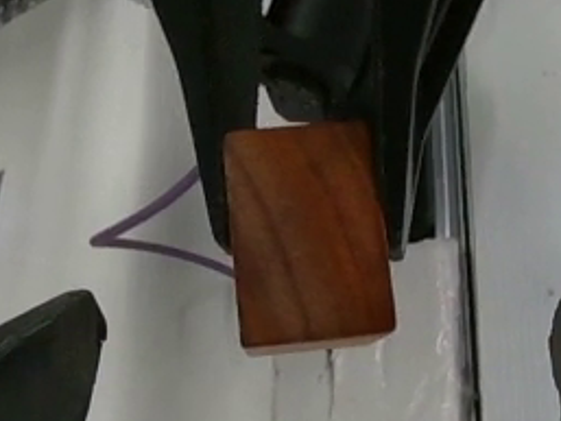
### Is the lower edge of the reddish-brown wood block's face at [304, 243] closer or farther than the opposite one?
closer

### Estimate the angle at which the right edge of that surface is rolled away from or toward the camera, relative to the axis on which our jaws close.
3 deg away

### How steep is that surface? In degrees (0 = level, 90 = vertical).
38 deg

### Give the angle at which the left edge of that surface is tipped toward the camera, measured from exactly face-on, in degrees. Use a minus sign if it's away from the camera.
-1

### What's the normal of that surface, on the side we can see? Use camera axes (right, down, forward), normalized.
(-0.05, -0.24, -0.97)

